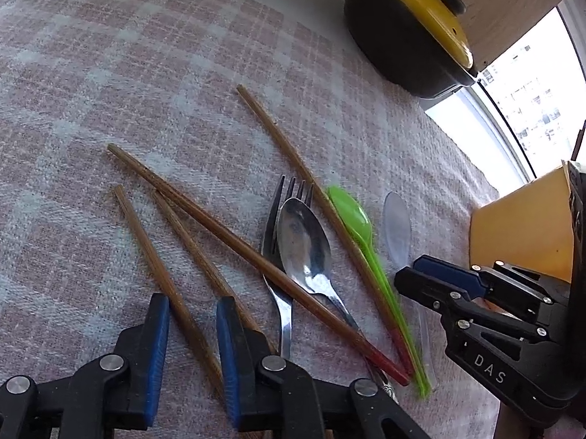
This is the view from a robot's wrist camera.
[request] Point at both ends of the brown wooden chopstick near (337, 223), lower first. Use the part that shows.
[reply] (412, 373) and (238, 85)
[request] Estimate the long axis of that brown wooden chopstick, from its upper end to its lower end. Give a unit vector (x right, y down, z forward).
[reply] [0.55, 0.83, 0.11]
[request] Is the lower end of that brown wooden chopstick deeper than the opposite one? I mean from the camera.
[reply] Yep
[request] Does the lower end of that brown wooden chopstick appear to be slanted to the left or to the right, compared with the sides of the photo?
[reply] Right
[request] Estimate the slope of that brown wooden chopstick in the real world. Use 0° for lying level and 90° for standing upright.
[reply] 0 deg
